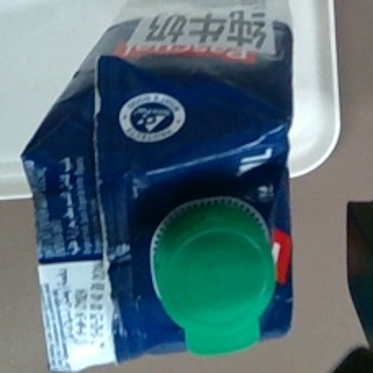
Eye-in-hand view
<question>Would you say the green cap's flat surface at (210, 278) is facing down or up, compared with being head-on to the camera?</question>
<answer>Down.</answer>
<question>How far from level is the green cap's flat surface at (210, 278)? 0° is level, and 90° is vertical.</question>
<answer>14 deg.</answer>
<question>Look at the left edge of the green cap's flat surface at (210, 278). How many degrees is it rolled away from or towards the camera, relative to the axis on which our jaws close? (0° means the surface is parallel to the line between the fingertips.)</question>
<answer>0 deg.</answer>
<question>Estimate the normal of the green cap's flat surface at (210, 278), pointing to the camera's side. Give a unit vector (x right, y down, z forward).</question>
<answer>(-0.02, 0.34, -0.94)</answer>
